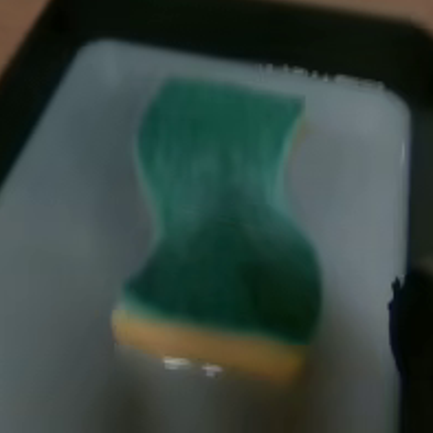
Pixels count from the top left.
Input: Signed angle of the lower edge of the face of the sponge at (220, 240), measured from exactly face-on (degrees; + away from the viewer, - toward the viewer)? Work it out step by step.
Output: Normal (right, down, forward): (0.01, -0.55, -0.83)
Result: -32
